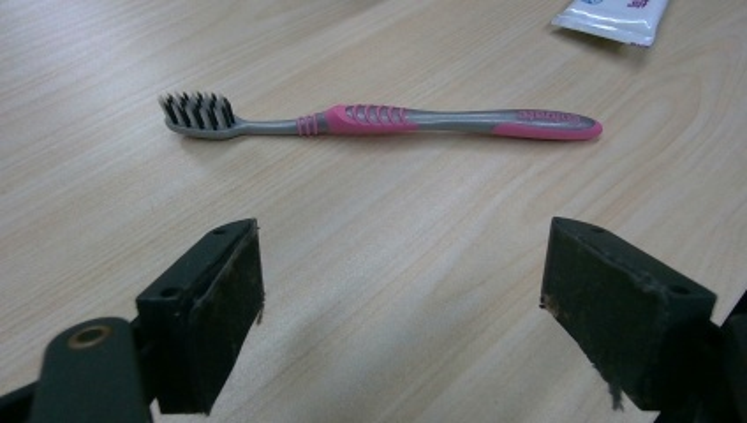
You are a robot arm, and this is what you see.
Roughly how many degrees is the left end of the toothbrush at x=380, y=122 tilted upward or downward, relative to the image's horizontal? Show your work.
Ends: left x=161, y=123; right x=602, y=122
Result: 0 degrees
